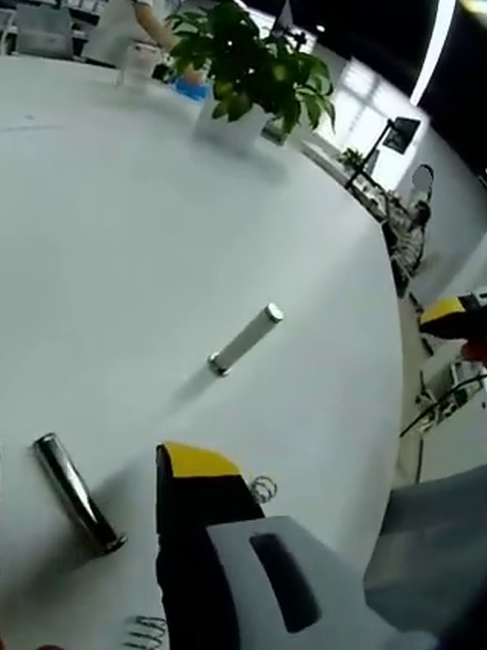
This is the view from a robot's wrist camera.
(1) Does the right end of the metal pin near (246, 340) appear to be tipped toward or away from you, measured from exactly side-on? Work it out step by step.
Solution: Ends: right (278, 308); left (212, 371)
Axis, left to right (right, down, forward): [0.59, -0.58, -0.57]
Result: toward
